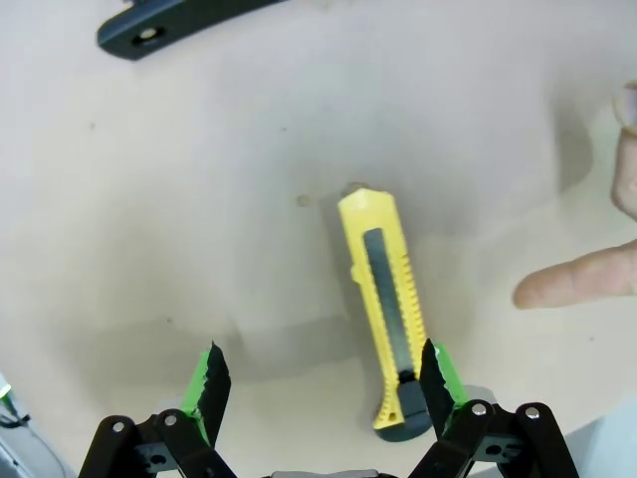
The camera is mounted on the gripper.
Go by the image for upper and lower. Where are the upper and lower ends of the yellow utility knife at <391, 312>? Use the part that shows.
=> <366, 186> and <411, 439>
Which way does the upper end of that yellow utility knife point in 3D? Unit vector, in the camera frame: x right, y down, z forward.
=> (-0.24, -0.94, -0.25)
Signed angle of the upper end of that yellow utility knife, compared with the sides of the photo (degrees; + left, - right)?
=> 10
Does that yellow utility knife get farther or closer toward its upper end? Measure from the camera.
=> closer
